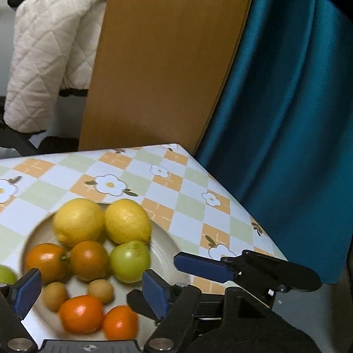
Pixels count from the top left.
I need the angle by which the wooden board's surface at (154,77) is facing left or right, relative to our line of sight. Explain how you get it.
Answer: Normal (right, down, forward): (0.15, 0.59, -0.80)
Result: Right by 7 deg
